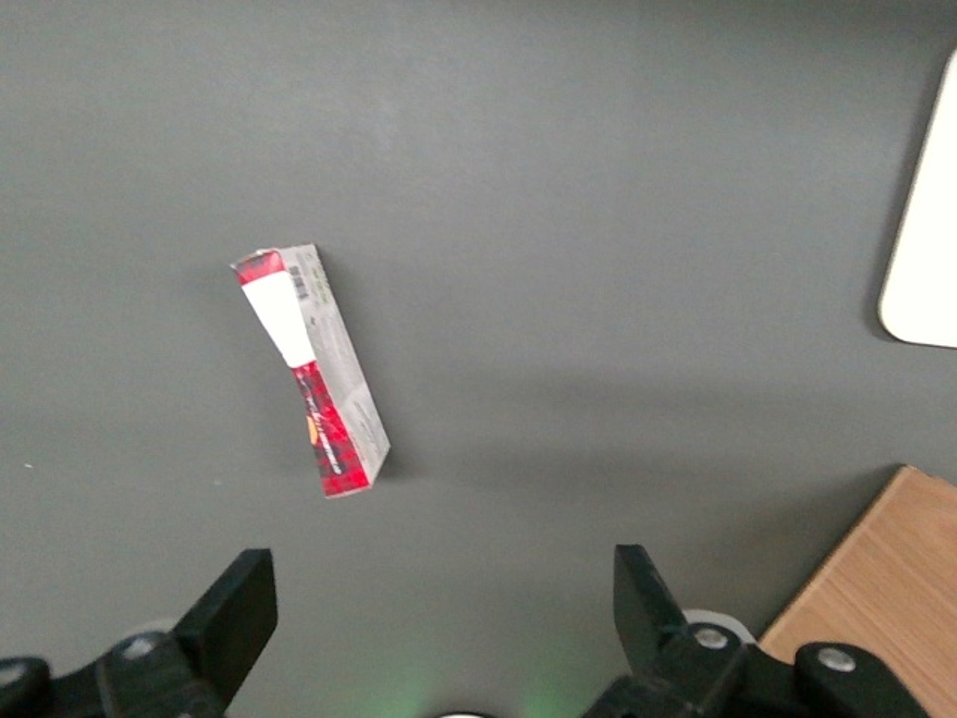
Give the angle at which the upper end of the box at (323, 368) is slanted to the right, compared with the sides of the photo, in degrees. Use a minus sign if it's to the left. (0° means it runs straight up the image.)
-21
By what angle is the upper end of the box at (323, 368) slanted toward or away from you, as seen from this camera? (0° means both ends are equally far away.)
7° toward.
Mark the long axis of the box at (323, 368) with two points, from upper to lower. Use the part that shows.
(276, 245) and (369, 487)
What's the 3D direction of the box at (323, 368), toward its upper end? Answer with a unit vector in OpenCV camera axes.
(-0.31, -0.93, -0.18)
